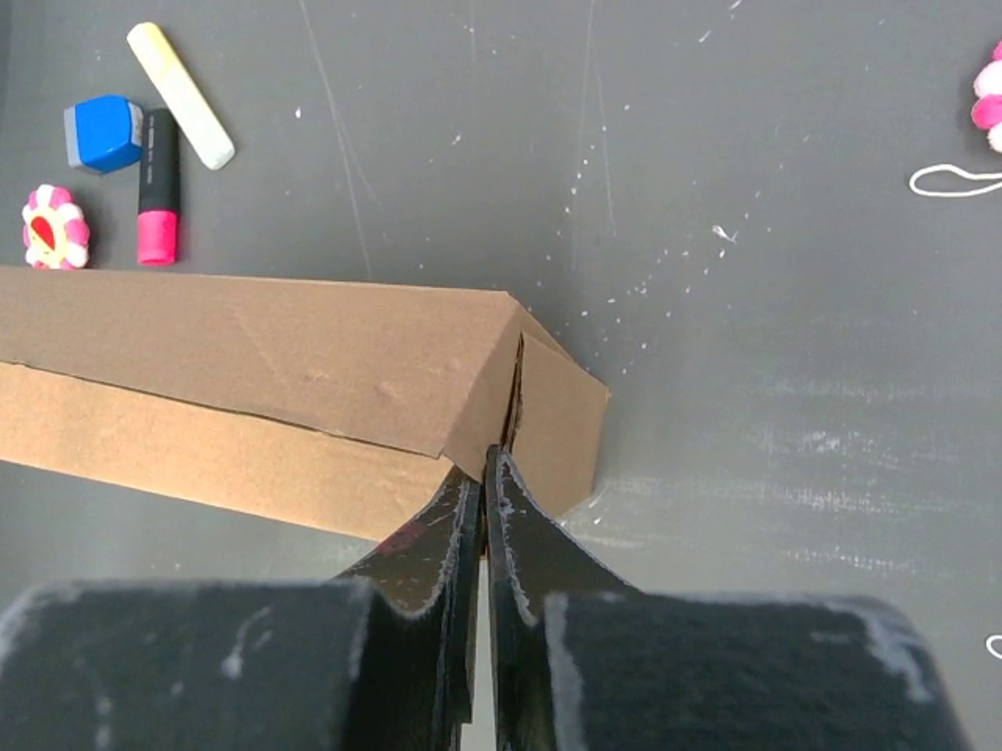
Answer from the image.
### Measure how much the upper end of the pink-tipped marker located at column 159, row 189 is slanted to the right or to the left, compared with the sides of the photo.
To the right by 3°.

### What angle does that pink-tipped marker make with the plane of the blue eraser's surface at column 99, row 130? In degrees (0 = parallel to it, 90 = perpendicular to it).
3°.

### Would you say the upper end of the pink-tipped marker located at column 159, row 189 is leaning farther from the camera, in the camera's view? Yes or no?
Yes.

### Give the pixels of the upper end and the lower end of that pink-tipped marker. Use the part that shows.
column 163, row 108 and column 156, row 266

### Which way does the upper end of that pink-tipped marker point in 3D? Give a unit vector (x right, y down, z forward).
x=-0.02, y=-0.99, z=0.11

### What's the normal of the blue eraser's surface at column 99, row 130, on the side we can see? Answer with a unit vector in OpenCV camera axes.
x=-0.22, y=-0.04, z=-0.97

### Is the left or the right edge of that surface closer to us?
The right edge.

